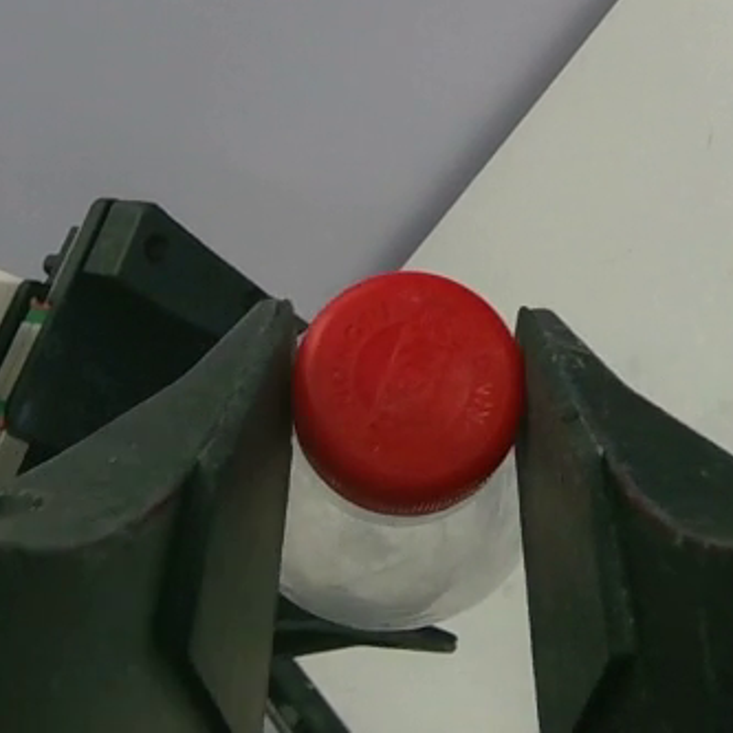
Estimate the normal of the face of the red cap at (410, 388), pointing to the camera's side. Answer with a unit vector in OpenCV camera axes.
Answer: (-0.04, -0.34, -0.94)
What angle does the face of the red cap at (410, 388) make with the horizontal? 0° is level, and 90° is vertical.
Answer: 33 degrees.
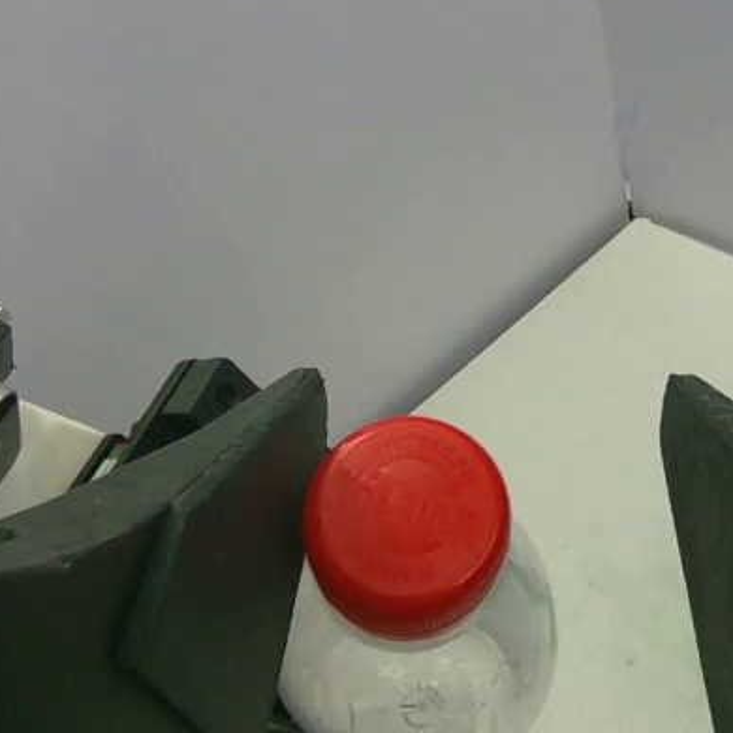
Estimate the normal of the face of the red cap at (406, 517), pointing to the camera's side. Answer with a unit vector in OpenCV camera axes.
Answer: (-0.05, -0.46, -0.89)
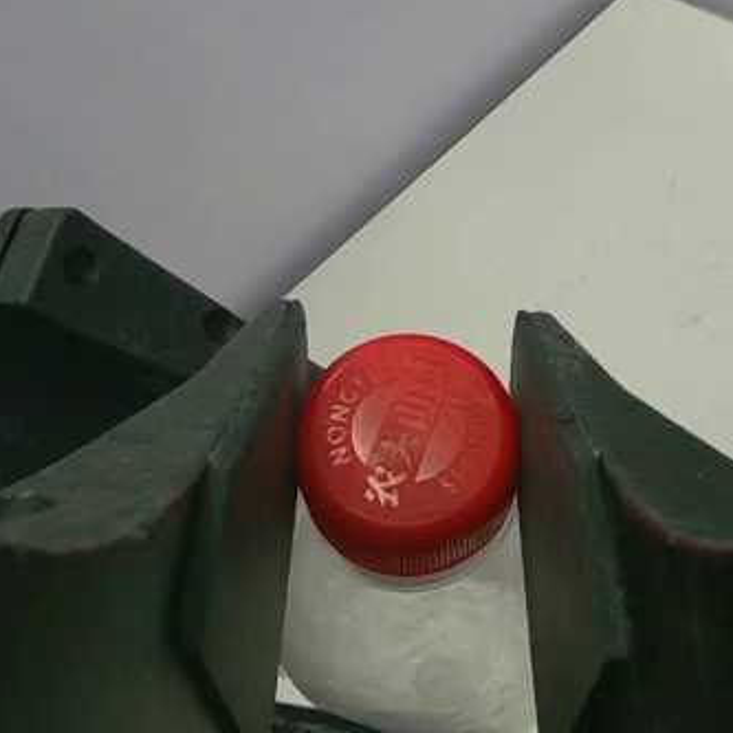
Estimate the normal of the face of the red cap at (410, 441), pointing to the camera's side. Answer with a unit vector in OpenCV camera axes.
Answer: (-0.12, -0.44, -0.89)
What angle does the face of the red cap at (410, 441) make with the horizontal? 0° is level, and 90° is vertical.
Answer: 11 degrees.
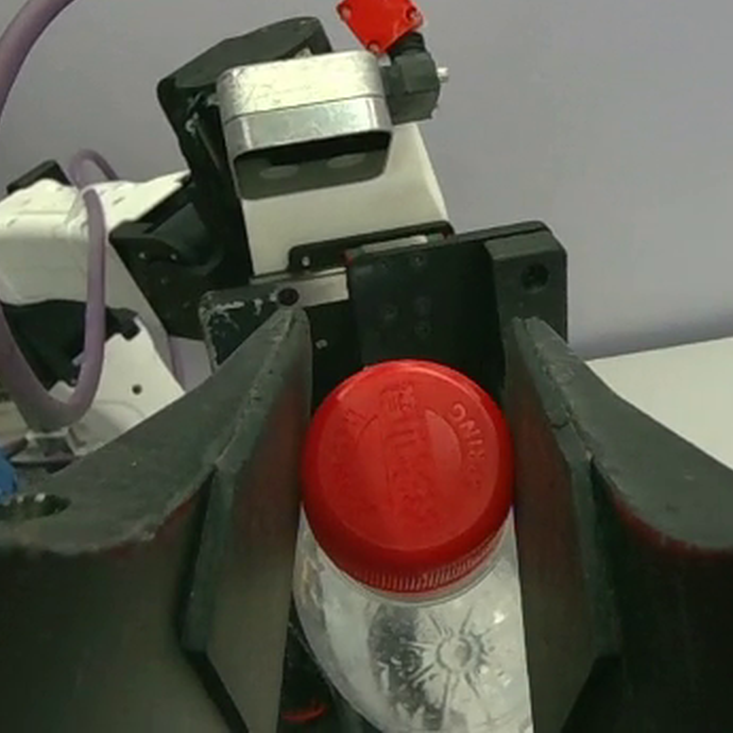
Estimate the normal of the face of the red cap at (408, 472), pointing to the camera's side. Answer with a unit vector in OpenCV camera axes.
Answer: (-0.04, -0.23, -0.97)
